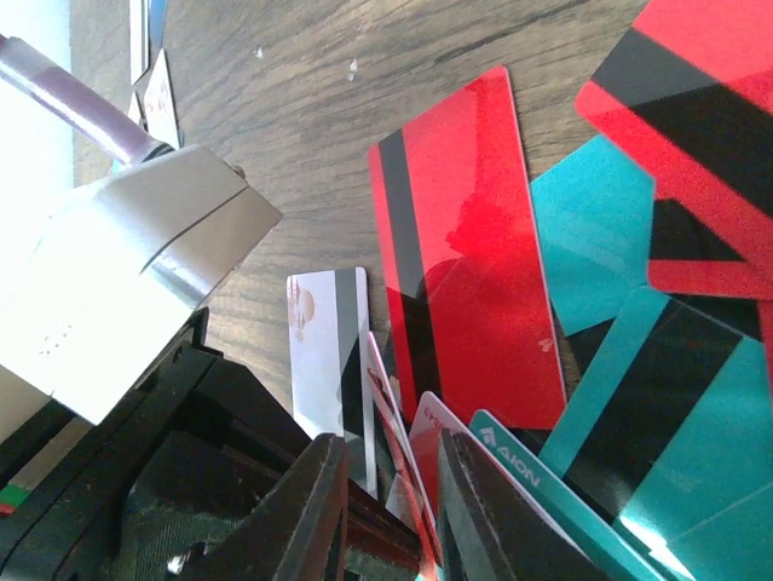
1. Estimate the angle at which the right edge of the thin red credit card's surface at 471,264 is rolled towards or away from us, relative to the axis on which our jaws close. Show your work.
Normal (right, down, forward): [-0.76, 0.03, -0.64]
Line between the fingertips: [1.00, 0.00, -0.01]
Result: 49 degrees towards.
